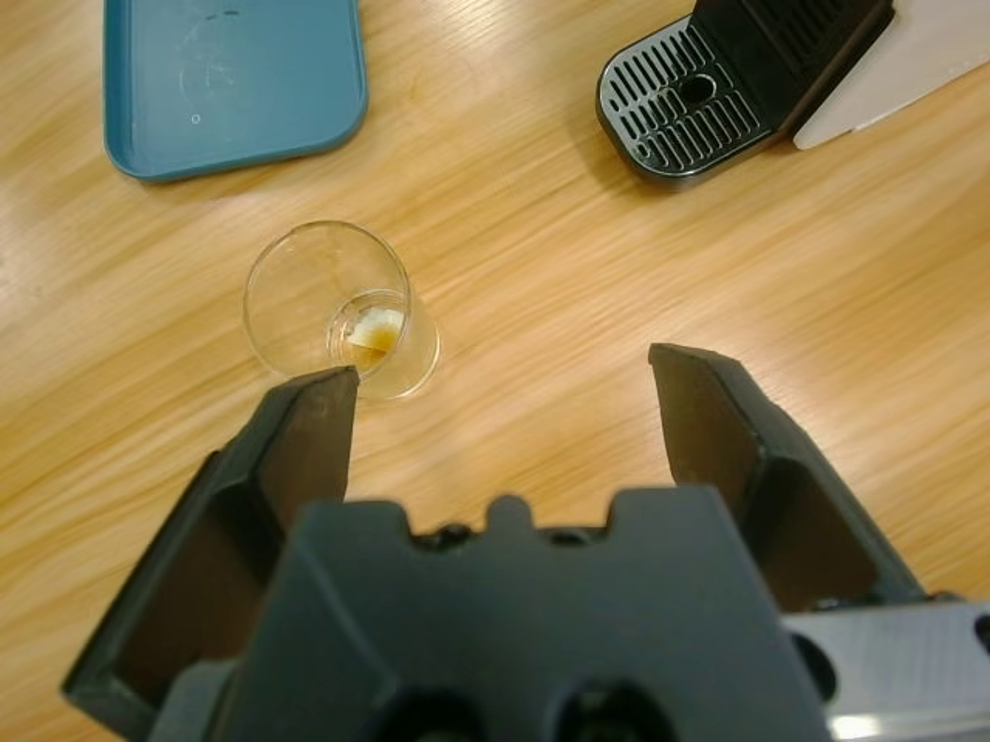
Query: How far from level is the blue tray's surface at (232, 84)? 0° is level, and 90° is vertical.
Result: 1 degree
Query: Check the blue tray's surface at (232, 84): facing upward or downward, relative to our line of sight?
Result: Up
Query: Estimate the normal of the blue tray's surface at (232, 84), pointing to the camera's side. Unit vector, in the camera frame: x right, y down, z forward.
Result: [-0.07, -0.15, -0.99]
